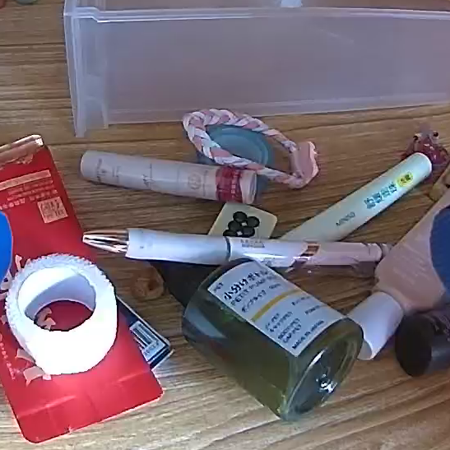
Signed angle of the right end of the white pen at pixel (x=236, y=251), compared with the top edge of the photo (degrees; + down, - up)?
3
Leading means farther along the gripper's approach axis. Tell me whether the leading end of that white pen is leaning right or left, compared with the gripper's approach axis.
Right
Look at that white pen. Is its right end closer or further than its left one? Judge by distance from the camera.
Further
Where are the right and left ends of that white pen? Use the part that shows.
(x=389, y=253) and (x=83, y=238)
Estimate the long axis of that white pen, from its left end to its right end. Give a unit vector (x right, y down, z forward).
x=0.91, y=0.07, z=0.41
